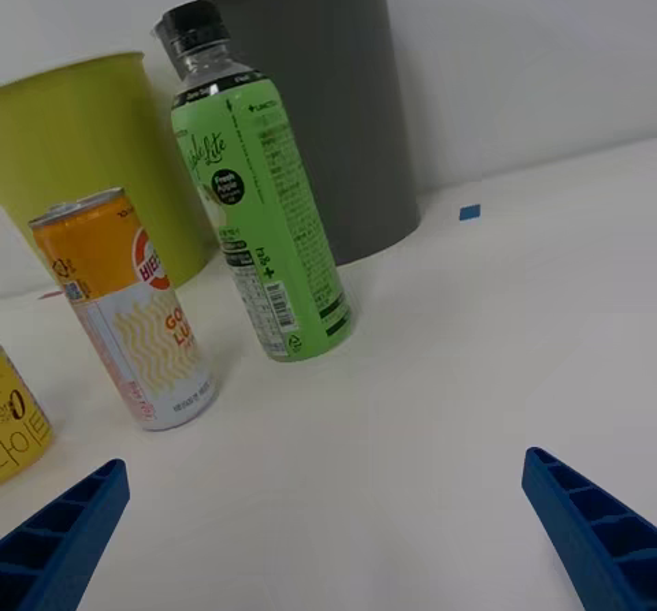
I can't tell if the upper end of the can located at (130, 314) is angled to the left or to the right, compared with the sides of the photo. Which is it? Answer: to the left
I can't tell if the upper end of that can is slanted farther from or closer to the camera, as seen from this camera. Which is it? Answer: closer to the camera
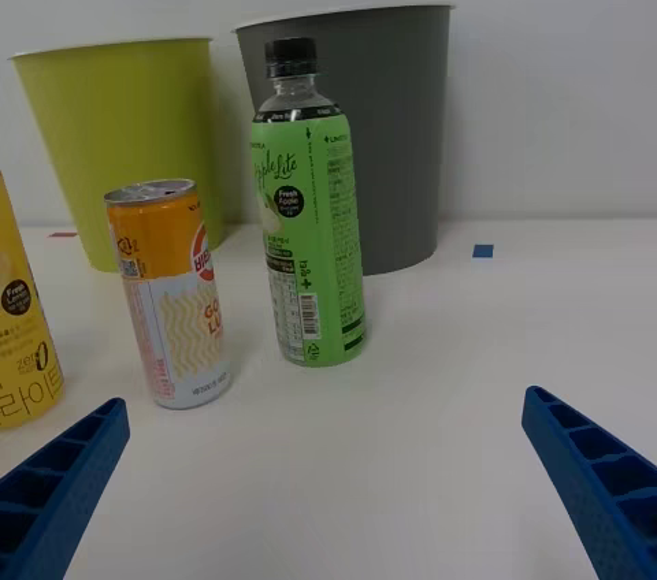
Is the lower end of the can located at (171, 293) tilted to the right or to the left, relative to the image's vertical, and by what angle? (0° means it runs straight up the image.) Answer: to the right by 11°
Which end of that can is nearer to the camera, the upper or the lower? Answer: the upper end
